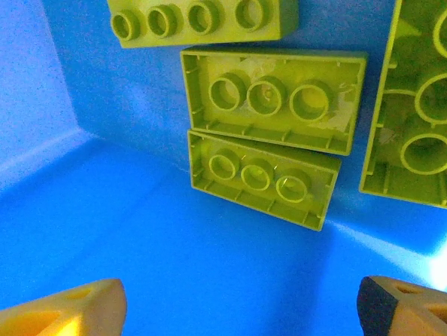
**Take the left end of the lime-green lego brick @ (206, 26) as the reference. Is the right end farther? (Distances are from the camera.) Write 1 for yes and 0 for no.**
0

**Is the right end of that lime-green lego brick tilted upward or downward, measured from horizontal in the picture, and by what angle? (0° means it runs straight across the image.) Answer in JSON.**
{"direction": "up", "degrees": 3}

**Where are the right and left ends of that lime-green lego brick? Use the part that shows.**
(298, 21) and (112, 32)

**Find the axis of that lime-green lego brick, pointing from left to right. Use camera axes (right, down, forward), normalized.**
x=0.91, y=0.12, z=-0.41

